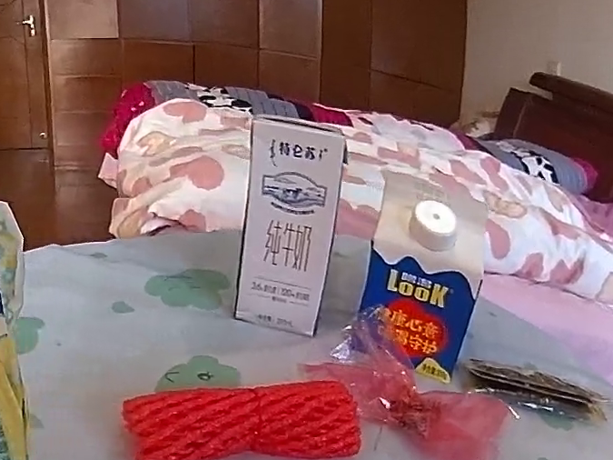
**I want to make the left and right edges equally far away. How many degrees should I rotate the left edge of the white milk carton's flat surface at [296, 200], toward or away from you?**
turn it 2° toward me

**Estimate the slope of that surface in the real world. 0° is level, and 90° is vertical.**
90°

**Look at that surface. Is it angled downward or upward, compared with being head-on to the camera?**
downward

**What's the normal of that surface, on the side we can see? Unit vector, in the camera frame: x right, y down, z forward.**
x=-0.02, y=0.29, z=-0.96

